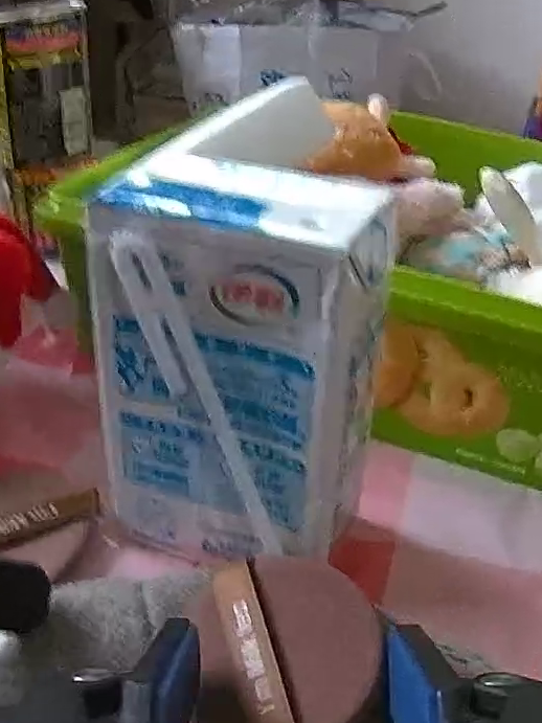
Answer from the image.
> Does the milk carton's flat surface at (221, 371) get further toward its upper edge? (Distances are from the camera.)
nope
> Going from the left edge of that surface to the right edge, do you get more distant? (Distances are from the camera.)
nope
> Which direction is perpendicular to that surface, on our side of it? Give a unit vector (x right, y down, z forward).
(-0.38, 0.47, -0.80)
